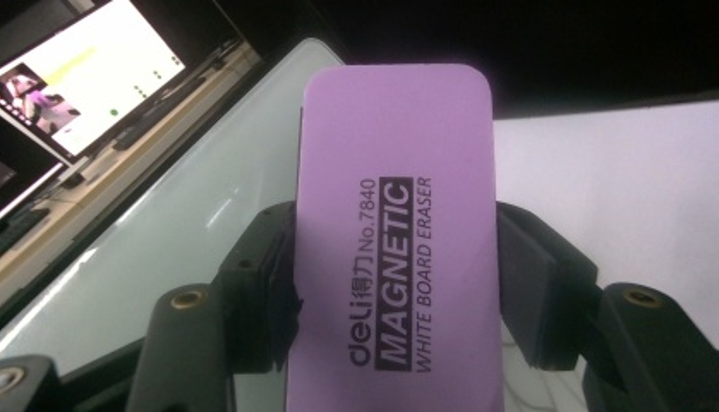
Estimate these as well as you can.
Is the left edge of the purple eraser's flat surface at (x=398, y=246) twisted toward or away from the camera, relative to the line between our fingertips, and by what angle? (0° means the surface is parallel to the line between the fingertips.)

away by 2 deg

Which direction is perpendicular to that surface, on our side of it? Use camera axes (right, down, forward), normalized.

[-0.03, -0.18, -0.98]

